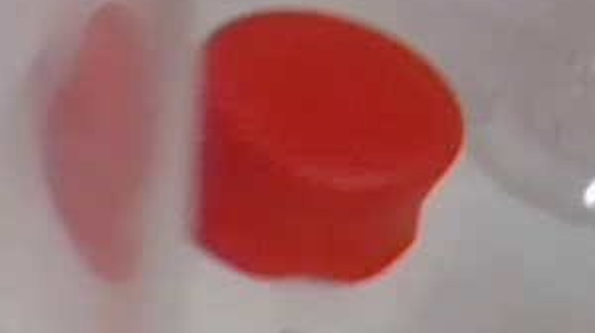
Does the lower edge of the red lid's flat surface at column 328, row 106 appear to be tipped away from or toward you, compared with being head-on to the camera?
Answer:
toward me
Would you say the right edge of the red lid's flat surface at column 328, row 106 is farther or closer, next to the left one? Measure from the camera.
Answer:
farther
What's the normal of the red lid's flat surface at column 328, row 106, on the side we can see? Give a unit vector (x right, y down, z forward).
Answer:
(0.42, -0.70, -0.58)
